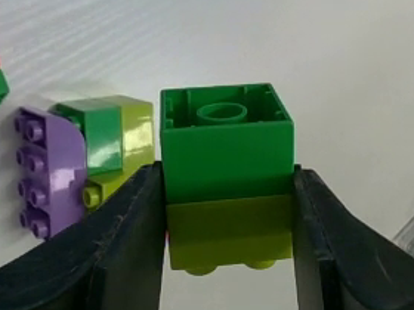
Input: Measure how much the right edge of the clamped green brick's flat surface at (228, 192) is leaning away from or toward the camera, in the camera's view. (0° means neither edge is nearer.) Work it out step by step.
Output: Normal (right, down, forward): x=0.04, y=0.37, z=-0.93
Result: 5 degrees away
